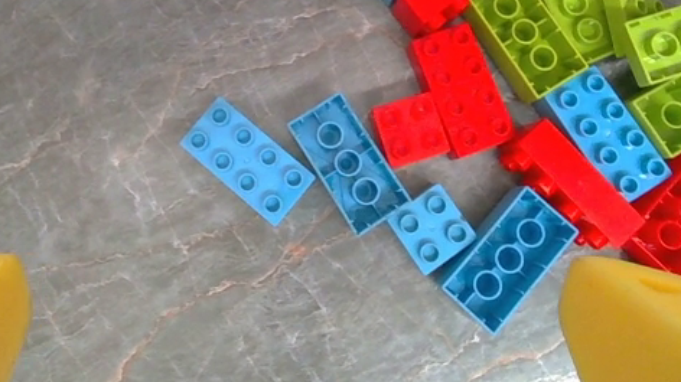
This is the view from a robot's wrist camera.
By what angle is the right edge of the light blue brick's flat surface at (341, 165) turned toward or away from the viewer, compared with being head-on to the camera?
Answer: 3 degrees away
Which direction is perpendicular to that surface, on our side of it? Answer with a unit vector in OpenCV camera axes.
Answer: x=0.05, y=0.01, z=-1.00
